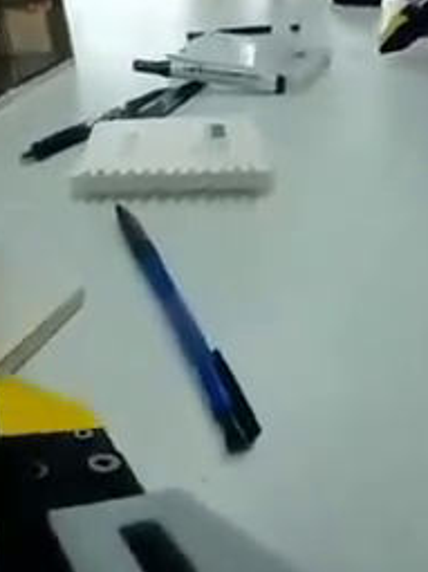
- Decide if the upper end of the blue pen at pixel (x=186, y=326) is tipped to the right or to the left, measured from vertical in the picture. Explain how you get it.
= Ends: upper (x=115, y=206); lower (x=248, y=447)
Result: left
